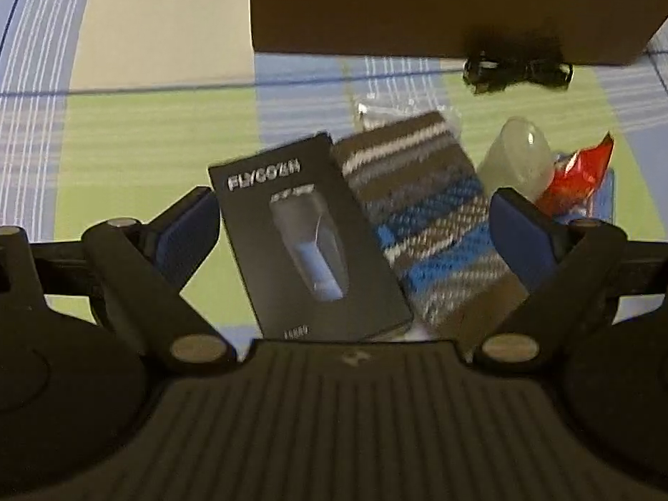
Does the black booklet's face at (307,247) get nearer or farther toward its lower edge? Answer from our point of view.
nearer
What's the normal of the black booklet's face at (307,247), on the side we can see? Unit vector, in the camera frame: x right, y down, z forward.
(0.07, -0.30, -0.95)
